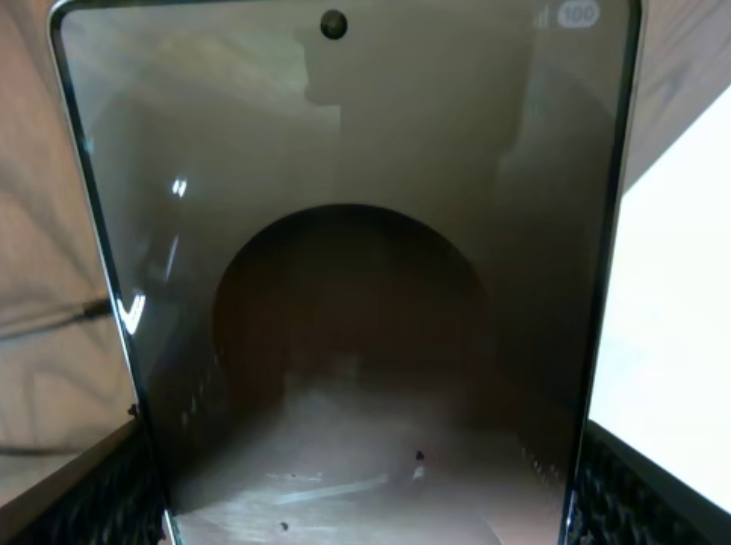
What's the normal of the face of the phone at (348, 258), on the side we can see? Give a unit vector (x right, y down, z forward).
[-0.03, 0.29, -0.96]
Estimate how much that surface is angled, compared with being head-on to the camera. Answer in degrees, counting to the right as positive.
-4
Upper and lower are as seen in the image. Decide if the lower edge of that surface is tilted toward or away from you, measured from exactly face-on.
away from me
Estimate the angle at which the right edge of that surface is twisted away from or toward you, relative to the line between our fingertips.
1° toward me
